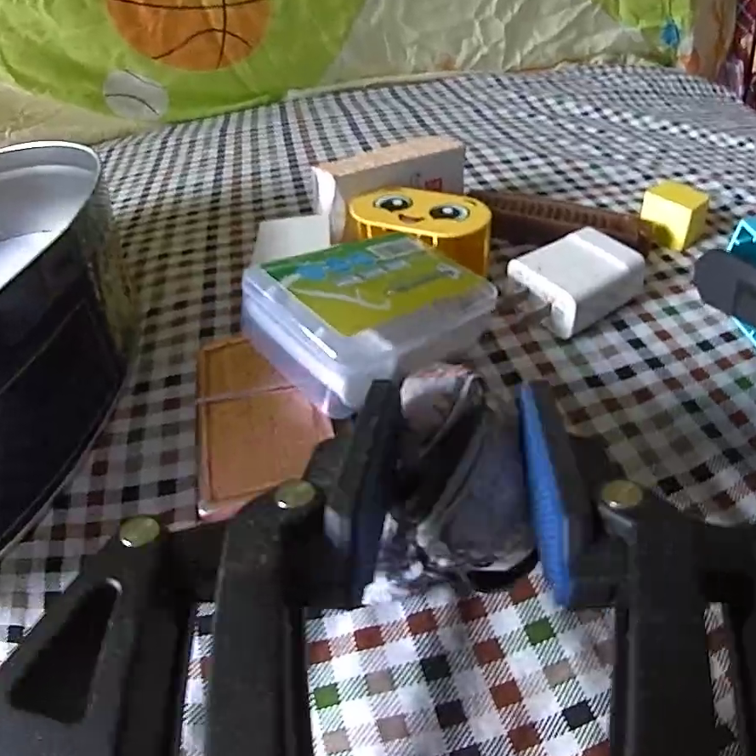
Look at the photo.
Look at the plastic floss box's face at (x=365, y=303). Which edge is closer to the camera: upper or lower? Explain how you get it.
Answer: Normal (right, down, forward): [0.22, -0.67, -0.71]
Result: lower
